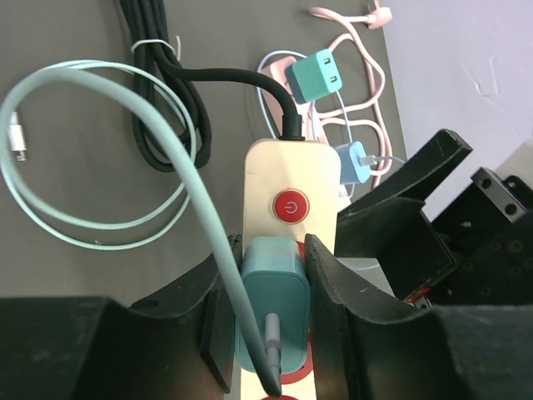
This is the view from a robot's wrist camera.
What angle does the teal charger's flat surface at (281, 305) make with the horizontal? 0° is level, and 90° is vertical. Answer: 42°
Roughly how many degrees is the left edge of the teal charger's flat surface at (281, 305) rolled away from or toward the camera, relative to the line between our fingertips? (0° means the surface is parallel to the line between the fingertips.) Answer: Toward the camera by 3°
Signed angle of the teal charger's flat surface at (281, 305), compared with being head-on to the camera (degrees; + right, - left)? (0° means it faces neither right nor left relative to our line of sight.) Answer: 5
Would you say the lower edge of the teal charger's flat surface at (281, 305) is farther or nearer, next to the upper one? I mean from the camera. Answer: Farther
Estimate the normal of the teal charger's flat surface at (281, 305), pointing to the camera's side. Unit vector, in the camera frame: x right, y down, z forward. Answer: [0.03, 0.19, -0.98]
